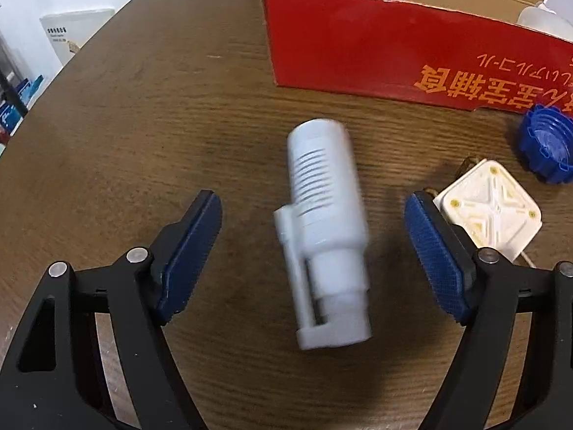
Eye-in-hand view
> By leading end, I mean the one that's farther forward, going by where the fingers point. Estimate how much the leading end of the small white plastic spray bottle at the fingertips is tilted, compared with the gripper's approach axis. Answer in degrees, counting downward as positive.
-39
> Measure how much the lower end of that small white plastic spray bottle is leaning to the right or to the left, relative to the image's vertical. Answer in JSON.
{"direction": "right", "degrees": 2}
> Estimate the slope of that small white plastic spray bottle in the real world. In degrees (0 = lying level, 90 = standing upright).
6 degrees
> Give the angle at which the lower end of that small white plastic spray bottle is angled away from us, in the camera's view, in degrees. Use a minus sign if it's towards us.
-15
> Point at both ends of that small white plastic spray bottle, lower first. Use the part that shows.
<328, 349> and <322, 118>
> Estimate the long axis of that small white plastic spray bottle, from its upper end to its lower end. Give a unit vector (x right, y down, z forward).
[-0.03, 0.96, -0.29]
